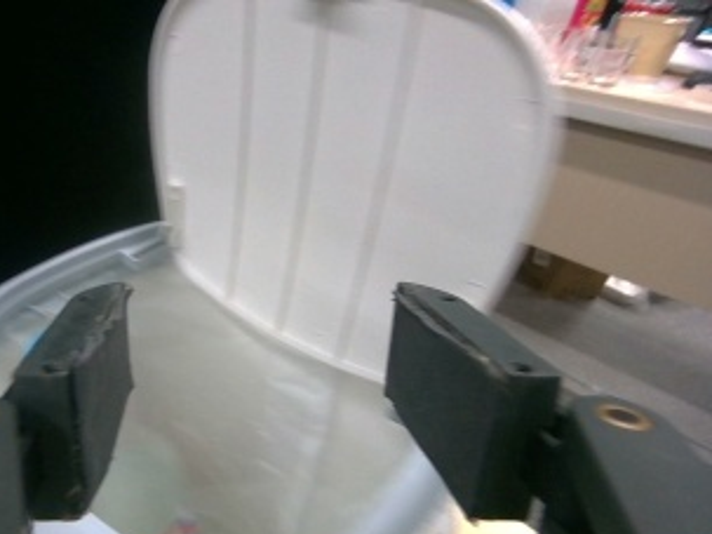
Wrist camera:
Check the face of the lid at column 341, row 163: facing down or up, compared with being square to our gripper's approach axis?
down
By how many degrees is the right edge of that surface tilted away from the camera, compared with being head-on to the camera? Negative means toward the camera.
-31
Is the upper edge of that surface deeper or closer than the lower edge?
closer
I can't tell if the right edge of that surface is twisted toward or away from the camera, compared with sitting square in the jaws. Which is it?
toward
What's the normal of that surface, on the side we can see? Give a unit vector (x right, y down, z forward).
x=-0.49, y=0.39, z=-0.78
